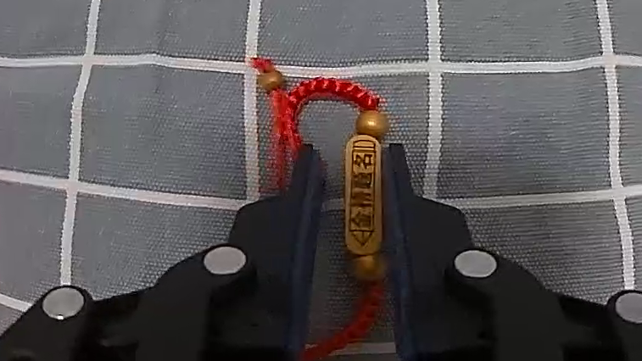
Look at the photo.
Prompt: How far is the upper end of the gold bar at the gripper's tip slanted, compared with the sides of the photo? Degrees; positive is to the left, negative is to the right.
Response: 1

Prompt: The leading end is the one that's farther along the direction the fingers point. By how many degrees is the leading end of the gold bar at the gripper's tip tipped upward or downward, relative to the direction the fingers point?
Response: 55 deg upward

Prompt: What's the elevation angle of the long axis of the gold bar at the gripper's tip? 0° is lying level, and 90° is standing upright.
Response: 1 deg

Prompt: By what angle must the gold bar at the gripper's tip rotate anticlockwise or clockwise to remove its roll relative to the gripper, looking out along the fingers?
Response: turn it 1 deg clockwise

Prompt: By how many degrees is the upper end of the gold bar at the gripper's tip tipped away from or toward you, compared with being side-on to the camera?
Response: 3 deg away from me

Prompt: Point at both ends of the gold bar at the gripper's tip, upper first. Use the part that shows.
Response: 361,134 and 364,255

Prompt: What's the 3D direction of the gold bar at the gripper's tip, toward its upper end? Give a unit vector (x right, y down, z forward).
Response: x=0.00, y=-1.00, z=0.08

